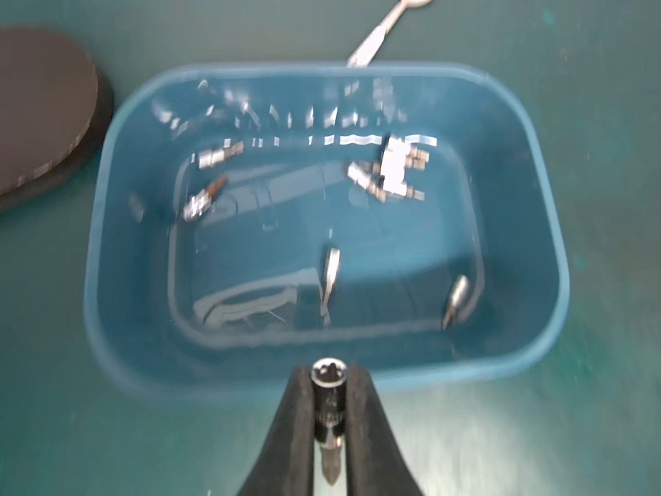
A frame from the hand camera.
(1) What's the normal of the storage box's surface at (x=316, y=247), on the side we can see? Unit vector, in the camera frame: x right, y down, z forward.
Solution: x=0.07, y=-0.13, z=-0.99
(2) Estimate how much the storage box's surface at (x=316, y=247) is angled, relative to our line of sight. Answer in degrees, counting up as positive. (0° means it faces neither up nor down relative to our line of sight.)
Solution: 8
